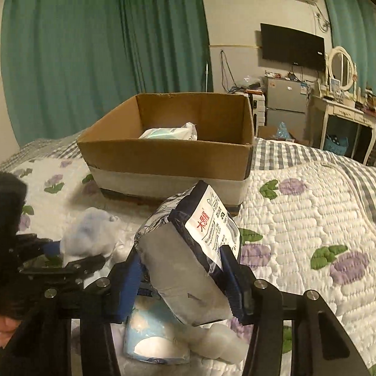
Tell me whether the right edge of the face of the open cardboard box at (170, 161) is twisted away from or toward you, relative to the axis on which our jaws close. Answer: toward
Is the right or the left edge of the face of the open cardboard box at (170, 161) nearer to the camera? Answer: right
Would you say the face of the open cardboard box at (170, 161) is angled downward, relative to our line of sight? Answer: yes
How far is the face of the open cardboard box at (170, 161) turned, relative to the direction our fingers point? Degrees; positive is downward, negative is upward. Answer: 32
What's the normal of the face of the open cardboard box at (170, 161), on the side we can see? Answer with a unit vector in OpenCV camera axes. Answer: [-0.21, 0.66, -0.72]
